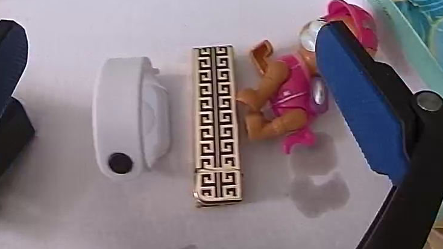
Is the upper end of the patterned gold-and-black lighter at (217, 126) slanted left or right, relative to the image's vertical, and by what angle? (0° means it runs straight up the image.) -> left by 2°
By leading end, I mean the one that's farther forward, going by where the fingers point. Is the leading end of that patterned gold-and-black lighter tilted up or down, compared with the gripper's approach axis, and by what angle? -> up by 28°
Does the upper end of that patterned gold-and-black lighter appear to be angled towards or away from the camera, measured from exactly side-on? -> away
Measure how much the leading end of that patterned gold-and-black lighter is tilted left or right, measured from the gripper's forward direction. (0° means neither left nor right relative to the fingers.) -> right by 1°
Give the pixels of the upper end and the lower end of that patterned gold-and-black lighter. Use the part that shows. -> (213, 45) and (219, 205)
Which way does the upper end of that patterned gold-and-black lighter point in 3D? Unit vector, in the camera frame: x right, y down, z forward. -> x=-0.06, y=-0.96, z=0.27
